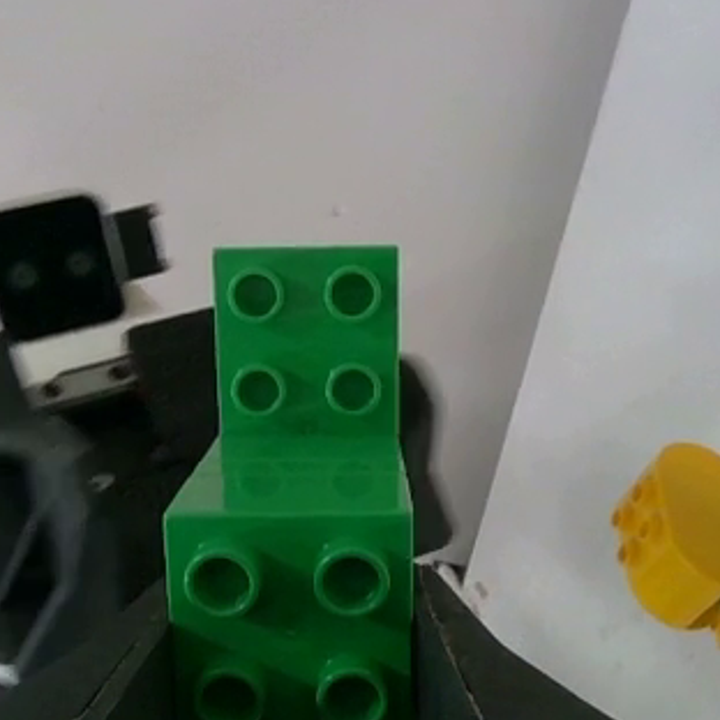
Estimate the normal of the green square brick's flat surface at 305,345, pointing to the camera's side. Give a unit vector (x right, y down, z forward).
[0.03, -0.02, -1.00]

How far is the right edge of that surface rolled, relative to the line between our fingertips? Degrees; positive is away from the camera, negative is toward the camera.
1

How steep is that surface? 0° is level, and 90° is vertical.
83°

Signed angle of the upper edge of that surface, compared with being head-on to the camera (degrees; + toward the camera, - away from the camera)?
-2

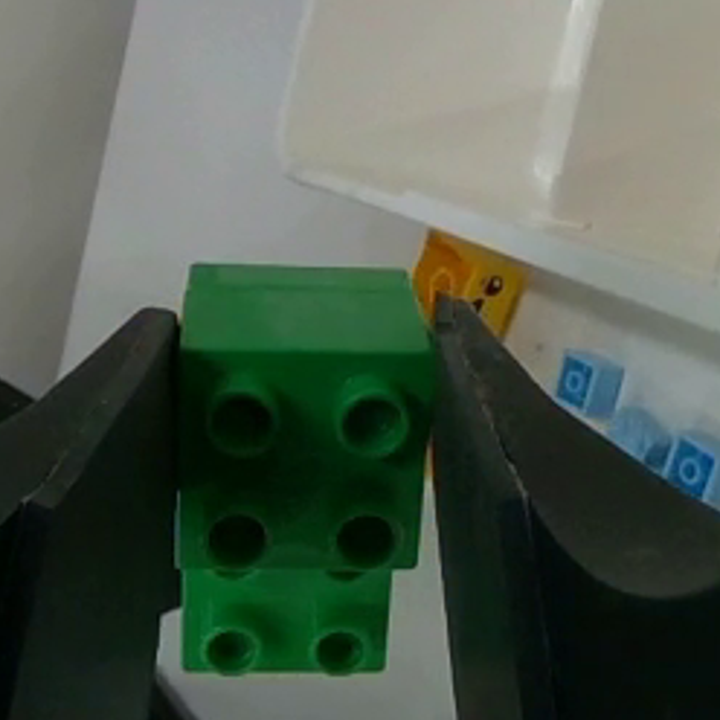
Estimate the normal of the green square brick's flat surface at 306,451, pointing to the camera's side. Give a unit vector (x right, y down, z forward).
[0.06, 0.40, -0.92]

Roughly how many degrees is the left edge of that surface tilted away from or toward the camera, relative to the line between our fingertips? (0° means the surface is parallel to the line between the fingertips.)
toward the camera by 3°

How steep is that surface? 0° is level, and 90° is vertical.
67°

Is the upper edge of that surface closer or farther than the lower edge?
closer

